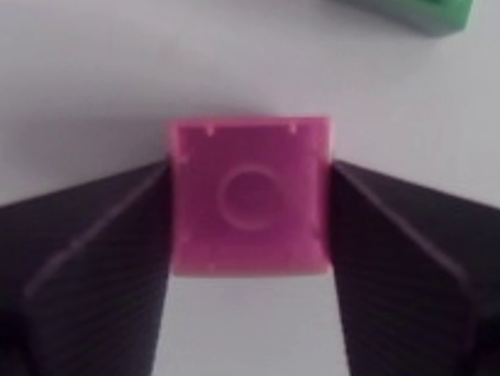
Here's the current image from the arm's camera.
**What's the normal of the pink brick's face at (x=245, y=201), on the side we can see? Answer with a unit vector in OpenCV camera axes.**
(-0.03, 0.16, -0.99)

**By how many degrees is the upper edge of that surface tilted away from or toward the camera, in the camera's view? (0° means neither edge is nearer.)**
10° toward

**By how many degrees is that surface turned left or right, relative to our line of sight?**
2° left

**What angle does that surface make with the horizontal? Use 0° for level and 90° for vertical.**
1°

